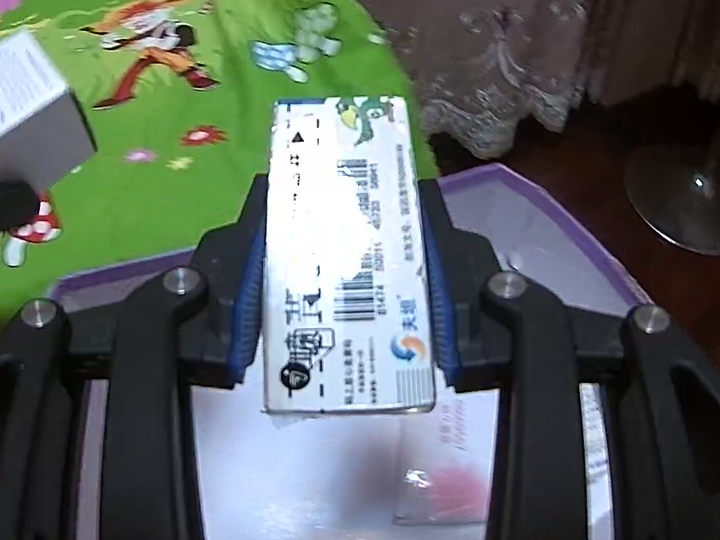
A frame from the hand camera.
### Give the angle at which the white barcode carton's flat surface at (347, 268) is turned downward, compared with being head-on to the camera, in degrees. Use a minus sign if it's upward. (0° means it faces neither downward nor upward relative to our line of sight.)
-17

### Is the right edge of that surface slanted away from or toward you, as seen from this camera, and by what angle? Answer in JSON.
{"direction": "away", "degrees": 2}

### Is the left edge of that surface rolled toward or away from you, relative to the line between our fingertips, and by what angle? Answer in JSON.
{"direction": "toward", "degrees": 2}

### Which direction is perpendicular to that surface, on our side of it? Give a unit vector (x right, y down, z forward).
[0.06, -0.30, -0.95]

